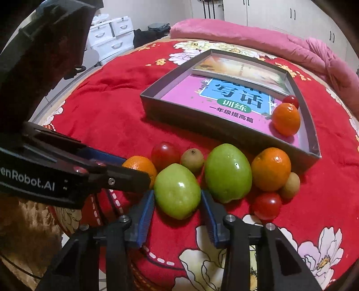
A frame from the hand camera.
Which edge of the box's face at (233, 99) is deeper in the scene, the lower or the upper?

Upper

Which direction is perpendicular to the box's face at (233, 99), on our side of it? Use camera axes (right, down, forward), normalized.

(-0.11, -0.58, -0.81)

